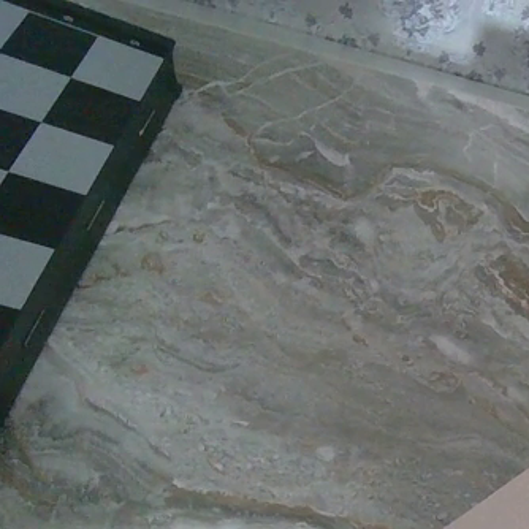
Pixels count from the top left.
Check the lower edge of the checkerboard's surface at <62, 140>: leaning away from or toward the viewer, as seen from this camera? Toward the viewer
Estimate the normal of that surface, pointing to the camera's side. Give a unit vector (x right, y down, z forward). (0.01, -0.53, -0.85)
